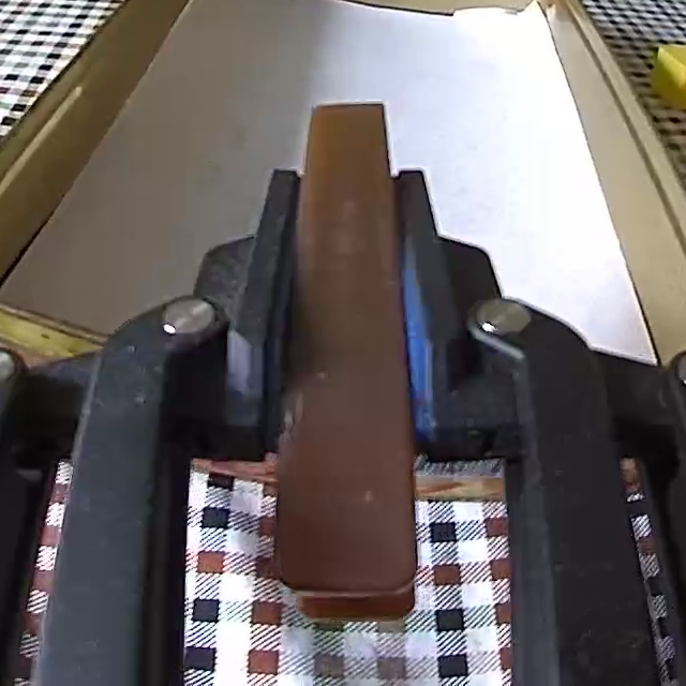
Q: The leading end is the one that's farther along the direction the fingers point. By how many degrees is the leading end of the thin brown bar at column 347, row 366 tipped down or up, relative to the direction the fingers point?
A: Up by 11°.
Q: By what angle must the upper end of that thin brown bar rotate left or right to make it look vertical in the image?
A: 0°.
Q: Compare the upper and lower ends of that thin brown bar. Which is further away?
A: The upper end.
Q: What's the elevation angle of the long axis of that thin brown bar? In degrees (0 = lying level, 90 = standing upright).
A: 1°.
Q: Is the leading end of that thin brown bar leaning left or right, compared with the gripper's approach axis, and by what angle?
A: Right by 1°.
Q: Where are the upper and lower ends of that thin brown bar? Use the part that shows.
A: column 348, row 105 and column 345, row 620
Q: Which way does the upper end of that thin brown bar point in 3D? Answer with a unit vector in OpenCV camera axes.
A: [0.01, -0.81, 0.58]
